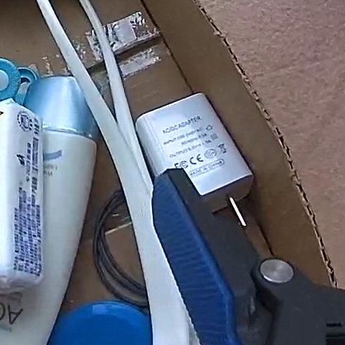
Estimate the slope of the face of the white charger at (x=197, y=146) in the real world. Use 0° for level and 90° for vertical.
14 degrees
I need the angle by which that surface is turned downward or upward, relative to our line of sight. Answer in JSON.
{"direction": "up", "degrees": 31}
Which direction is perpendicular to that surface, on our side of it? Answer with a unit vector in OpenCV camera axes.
(-0.01, -0.47, -0.88)
